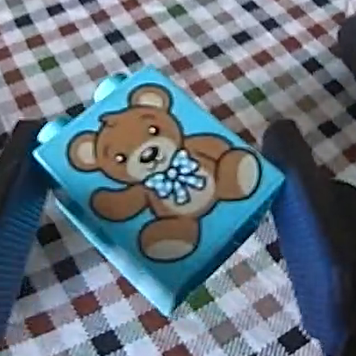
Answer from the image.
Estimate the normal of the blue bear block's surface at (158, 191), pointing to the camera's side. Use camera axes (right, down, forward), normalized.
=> (0.06, -0.40, -0.91)
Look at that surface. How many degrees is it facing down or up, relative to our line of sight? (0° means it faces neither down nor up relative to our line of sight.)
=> Up by 22°
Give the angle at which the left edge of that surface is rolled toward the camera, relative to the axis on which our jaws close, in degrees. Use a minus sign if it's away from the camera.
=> 1
